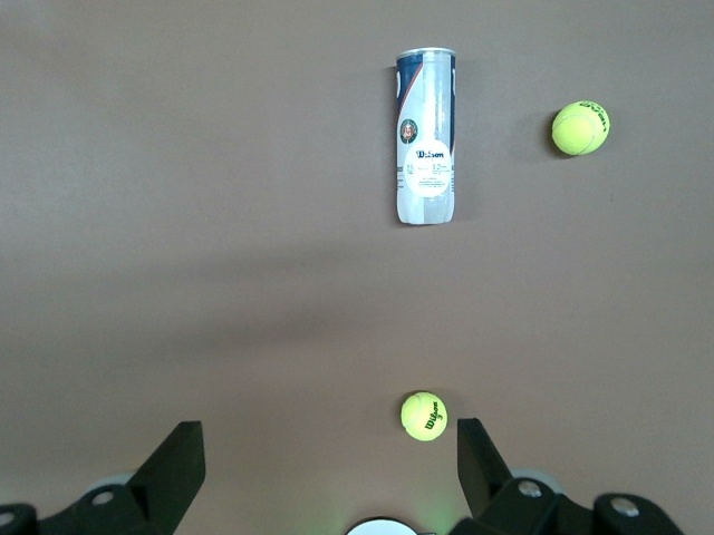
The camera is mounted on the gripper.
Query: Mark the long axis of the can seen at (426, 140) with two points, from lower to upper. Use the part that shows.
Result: (423, 224) and (428, 47)
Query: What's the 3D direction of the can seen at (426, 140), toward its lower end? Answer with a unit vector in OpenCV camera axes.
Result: (-0.01, 0.99, 0.16)
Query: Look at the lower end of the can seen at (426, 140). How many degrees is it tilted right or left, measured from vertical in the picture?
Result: 2° left
